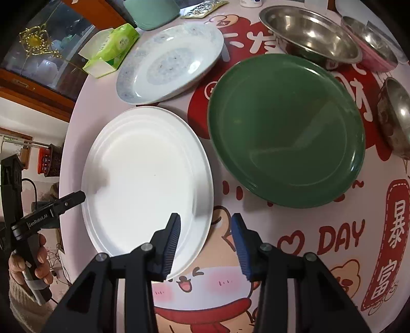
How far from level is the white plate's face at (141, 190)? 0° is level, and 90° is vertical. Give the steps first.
Normal (right, down, forward): [-0.29, -0.15, -0.94]
Up: [-0.29, -0.16, -0.94]
Result: 1 degree
